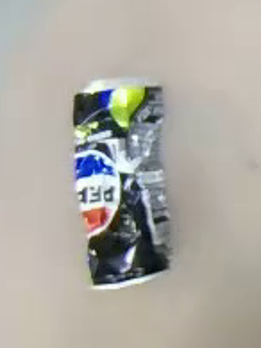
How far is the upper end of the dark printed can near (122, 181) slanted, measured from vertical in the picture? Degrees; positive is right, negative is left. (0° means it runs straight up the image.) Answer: -2
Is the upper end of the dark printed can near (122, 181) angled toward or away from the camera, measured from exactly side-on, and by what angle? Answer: 11° away from the camera
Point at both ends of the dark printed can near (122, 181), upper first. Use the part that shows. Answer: (122, 78) and (129, 284)
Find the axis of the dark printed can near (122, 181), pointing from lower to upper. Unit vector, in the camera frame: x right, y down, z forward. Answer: [-0.06, -0.98, 0.19]
